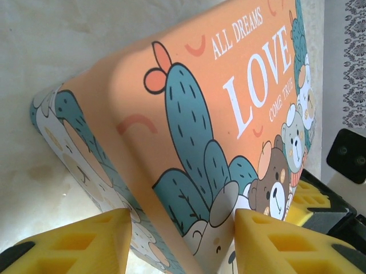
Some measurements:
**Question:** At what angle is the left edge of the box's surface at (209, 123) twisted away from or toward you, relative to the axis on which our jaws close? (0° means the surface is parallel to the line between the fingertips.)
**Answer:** 47 degrees toward me.

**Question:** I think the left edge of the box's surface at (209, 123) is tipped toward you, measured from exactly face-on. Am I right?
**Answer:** Yes.

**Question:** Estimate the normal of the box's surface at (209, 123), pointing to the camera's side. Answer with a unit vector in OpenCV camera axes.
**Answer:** (0.74, 0.02, -0.67)

